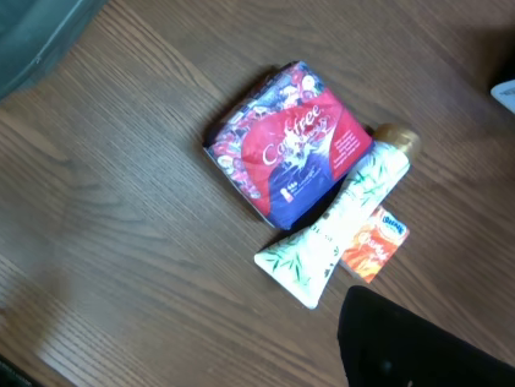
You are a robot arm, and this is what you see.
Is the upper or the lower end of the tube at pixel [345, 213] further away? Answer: upper
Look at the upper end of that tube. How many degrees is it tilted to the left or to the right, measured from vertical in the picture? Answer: right by 39 degrees
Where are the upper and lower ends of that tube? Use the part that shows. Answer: [412, 131] and [284, 288]
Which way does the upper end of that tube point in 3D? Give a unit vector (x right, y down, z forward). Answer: [0.61, -0.76, 0.20]
